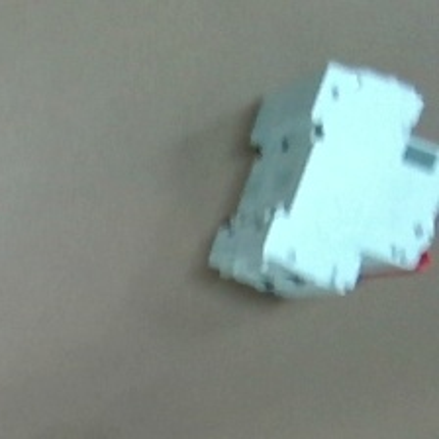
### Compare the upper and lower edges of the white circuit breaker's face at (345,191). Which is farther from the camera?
Upper

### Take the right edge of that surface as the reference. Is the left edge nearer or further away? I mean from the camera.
Nearer

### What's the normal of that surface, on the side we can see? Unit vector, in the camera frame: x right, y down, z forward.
[0.56, -0.11, -0.82]

